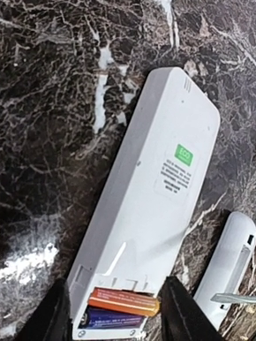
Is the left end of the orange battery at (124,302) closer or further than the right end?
closer
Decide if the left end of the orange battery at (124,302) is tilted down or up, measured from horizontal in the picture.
up
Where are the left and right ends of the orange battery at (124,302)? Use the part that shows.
(89,295) and (159,308)
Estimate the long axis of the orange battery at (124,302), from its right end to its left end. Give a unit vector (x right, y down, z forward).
x=-0.72, y=-0.40, z=-0.56
